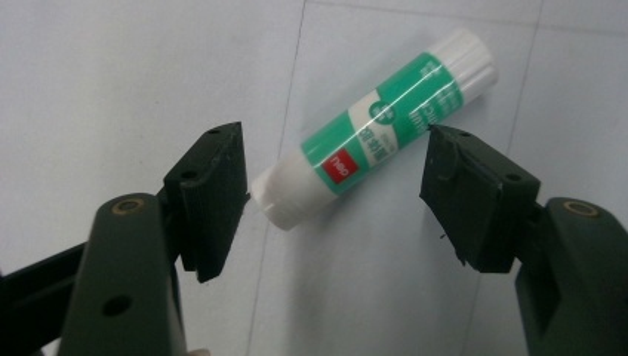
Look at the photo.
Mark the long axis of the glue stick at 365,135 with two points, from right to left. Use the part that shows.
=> 485,47 and 262,210
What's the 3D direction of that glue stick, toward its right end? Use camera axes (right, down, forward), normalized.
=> x=0.80, y=-0.58, z=-0.17
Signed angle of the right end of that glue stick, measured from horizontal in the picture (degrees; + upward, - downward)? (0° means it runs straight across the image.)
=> 36
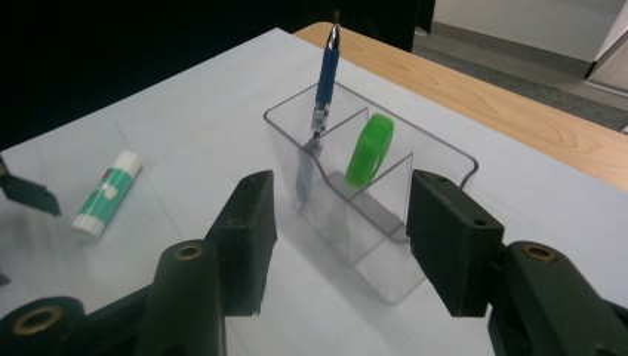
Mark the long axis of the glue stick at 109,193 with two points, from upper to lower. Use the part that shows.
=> 135,154 and 81,236
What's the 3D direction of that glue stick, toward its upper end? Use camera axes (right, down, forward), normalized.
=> x=0.09, y=-0.74, z=0.66
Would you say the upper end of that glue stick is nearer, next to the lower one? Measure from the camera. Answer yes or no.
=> no
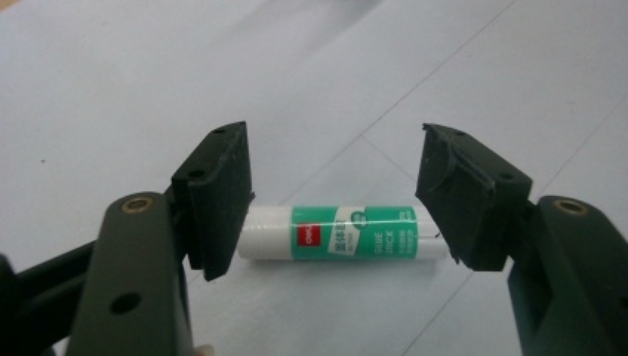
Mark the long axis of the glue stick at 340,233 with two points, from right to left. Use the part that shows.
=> 447,234 and 238,232
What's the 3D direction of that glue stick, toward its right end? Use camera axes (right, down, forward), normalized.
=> x=1.00, y=0.00, z=-0.07
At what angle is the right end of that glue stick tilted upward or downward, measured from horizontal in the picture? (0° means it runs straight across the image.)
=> downward by 1°
